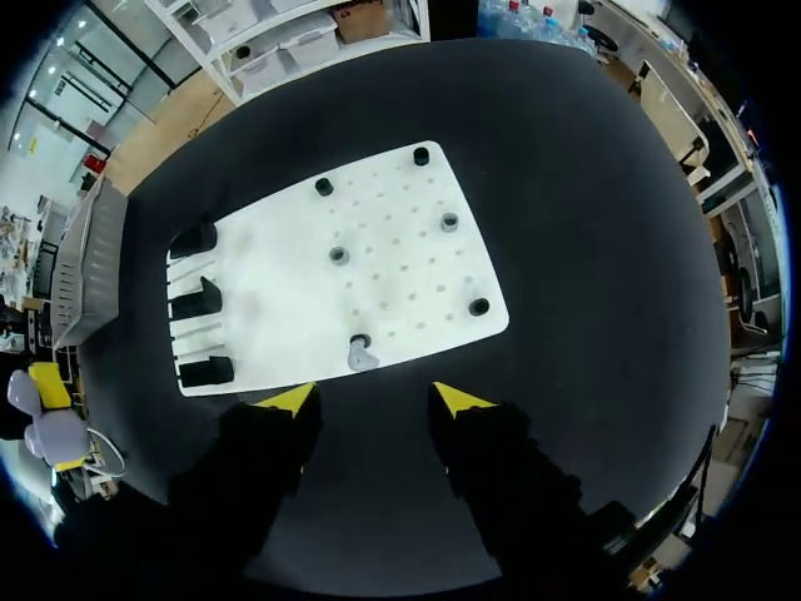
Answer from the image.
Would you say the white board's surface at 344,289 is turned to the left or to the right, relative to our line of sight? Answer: Left
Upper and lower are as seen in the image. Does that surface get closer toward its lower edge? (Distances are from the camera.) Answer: Yes
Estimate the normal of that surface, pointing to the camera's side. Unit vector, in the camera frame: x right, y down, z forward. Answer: (-0.08, -0.12, -0.99)
